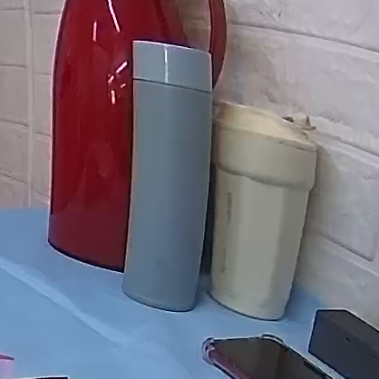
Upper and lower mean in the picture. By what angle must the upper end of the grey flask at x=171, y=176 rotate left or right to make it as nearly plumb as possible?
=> 0°
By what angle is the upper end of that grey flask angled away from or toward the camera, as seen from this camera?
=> 5° toward
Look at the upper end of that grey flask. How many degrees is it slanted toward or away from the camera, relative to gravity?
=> 2° away
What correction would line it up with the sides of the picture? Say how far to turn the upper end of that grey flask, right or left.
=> Turn it 4° left
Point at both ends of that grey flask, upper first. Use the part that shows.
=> x=173, y=44 and x=156, y=308
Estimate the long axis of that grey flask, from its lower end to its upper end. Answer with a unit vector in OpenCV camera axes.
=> [0.15, -0.98, -0.09]
